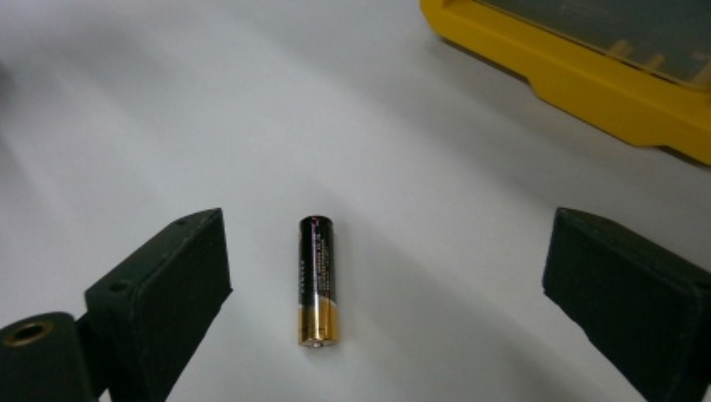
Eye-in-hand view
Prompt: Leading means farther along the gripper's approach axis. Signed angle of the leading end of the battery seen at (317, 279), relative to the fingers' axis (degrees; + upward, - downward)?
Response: 45

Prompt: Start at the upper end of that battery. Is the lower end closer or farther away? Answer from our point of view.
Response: Closer.

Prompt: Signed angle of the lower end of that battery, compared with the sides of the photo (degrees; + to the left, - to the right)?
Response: -1

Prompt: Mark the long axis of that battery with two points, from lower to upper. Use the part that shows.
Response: (318, 347) and (316, 216)

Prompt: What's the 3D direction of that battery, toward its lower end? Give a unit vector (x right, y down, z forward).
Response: (0.06, 0.89, -0.46)

